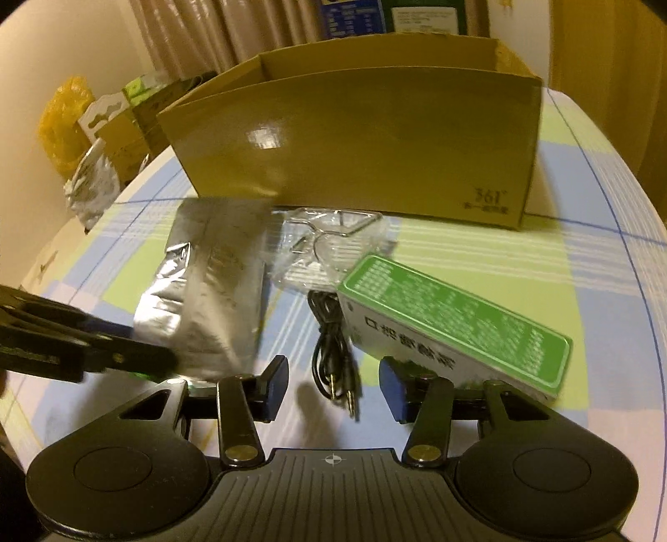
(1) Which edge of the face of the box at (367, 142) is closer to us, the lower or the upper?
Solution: the upper edge
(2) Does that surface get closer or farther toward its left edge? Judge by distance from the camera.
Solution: farther
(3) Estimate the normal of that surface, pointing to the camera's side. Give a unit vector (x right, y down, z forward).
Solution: x=-0.32, y=0.76, z=-0.56
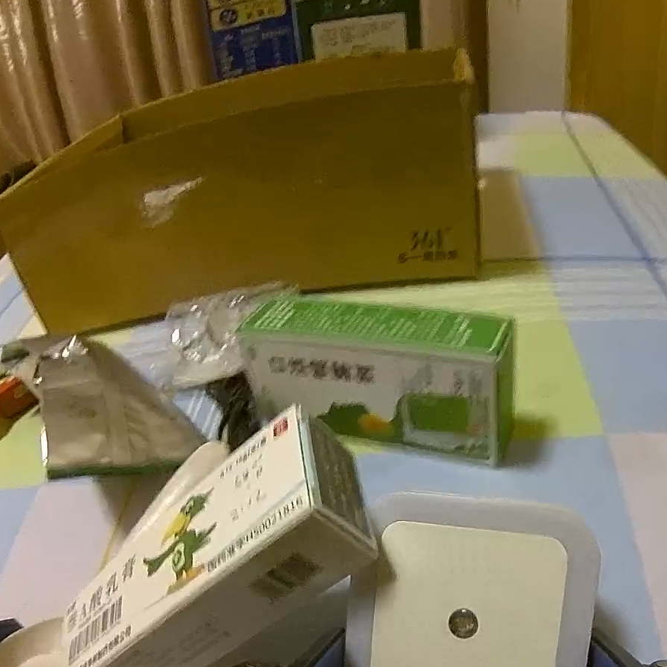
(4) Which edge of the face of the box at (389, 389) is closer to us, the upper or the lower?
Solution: the upper edge
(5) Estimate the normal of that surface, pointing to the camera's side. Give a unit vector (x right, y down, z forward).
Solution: x=-0.45, y=0.53, z=-0.72
